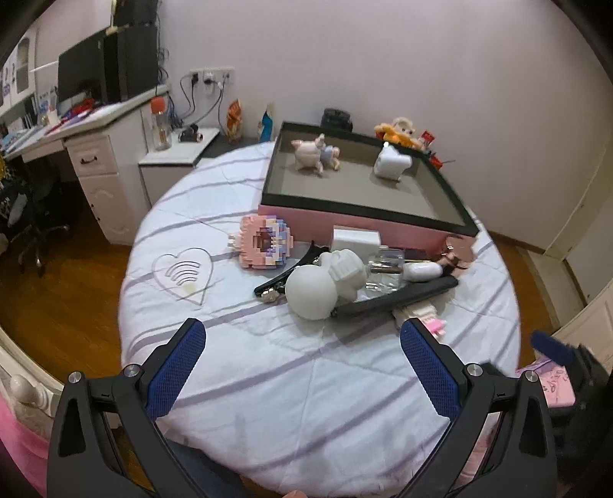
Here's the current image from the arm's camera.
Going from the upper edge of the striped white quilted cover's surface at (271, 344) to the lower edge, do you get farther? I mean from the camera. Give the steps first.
Normal (right, down, forward): (0.16, -0.65, -0.74)
Result: No.
